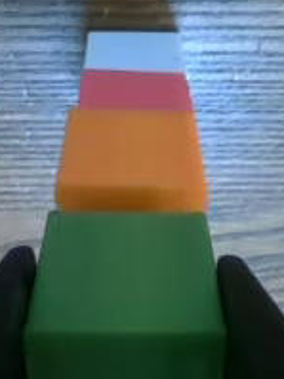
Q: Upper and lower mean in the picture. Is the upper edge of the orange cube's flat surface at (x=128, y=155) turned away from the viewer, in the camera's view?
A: yes
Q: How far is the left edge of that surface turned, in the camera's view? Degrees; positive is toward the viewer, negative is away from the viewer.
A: 4
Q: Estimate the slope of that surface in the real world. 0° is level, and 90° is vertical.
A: 84 degrees
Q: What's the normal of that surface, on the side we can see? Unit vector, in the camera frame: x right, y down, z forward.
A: x=0.06, y=-0.75, z=-0.66
